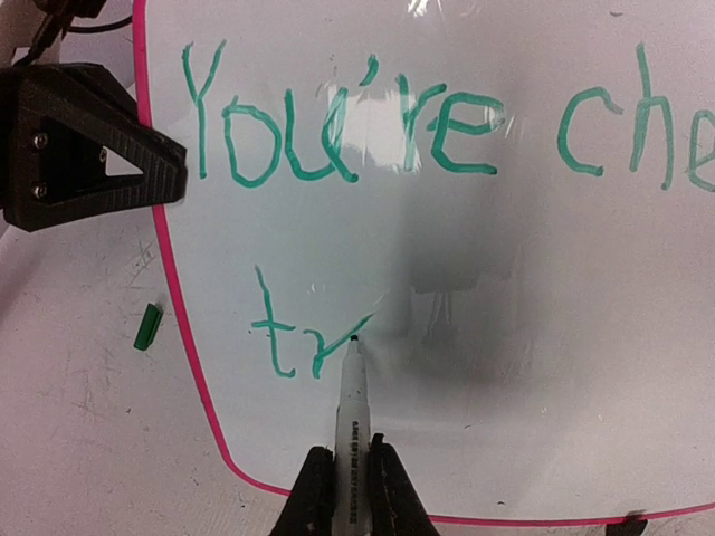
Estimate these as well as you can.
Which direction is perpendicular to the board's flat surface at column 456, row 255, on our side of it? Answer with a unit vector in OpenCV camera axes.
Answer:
x=-0.22, y=0.41, z=-0.88
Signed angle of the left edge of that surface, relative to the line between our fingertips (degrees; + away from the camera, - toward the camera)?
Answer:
14
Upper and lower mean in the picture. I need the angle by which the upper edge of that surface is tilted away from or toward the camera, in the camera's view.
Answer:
22 deg toward
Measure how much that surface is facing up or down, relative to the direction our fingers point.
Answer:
2 deg up
